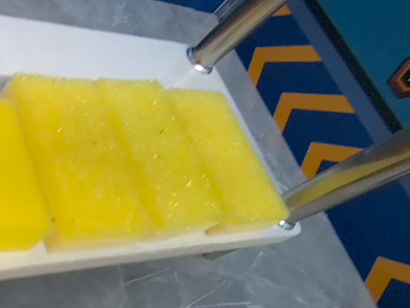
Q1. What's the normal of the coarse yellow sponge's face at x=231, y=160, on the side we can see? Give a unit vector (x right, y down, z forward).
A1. (0.73, -0.53, -0.43)

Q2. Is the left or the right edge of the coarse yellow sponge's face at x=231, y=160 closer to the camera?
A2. Left.

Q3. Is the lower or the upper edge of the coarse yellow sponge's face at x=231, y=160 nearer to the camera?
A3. Lower.

